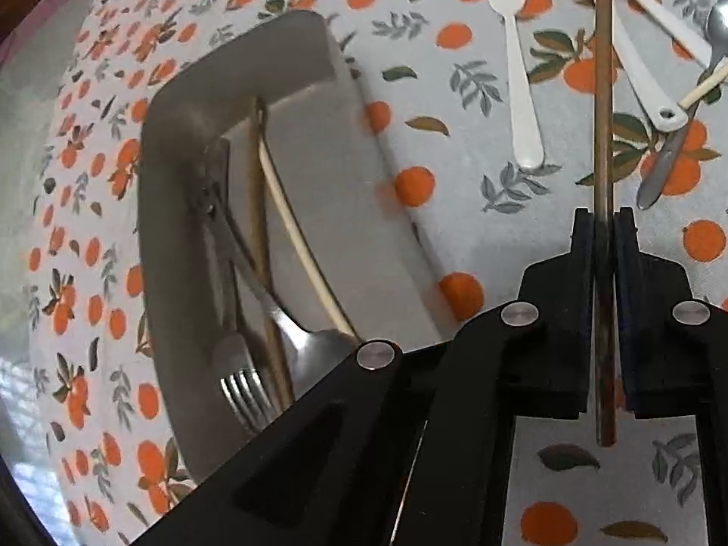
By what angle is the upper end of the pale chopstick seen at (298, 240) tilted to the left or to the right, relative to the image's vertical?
Left by 25 degrees
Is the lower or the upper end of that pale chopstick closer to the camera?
Lower
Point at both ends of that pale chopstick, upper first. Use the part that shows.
(255, 132) and (353, 343)
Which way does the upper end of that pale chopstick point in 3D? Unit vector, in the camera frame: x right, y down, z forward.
(-0.45, -0.78, 0.44)
